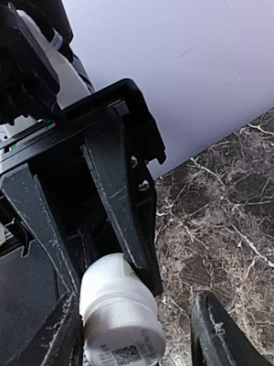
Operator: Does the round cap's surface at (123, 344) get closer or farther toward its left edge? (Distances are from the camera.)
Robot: Closer.
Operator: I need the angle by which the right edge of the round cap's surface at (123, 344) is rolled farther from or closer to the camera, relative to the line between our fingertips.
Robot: 10° farther from the camera.
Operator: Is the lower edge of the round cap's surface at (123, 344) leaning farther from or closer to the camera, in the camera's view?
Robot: Farther from the camera.
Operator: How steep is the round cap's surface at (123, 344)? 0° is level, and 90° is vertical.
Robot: 75°.
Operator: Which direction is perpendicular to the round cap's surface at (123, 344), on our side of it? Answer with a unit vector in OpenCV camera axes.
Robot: (0.17, 0.18, -0.97)
